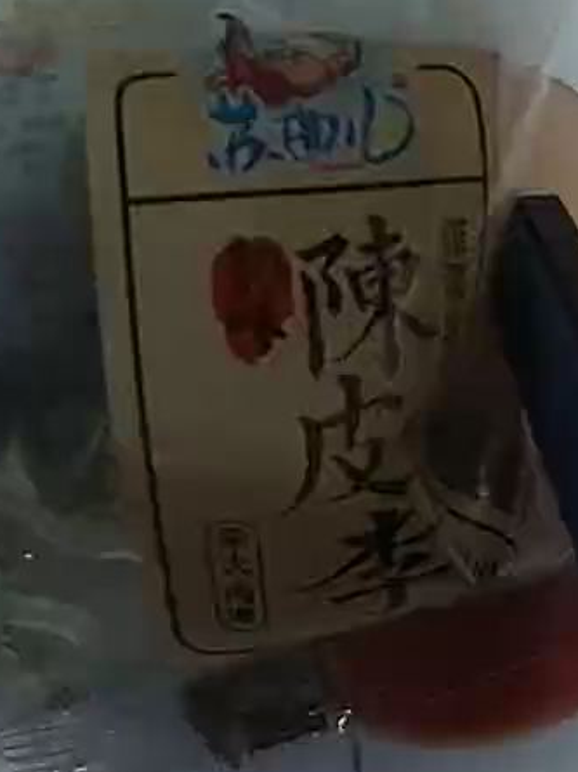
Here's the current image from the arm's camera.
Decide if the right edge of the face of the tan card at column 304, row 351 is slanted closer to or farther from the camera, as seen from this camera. farther from the camera
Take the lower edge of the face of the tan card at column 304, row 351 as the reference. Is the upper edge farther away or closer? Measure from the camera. closer
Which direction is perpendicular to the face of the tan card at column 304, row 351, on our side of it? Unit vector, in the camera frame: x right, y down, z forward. (0.31, 0.34, -0.89)
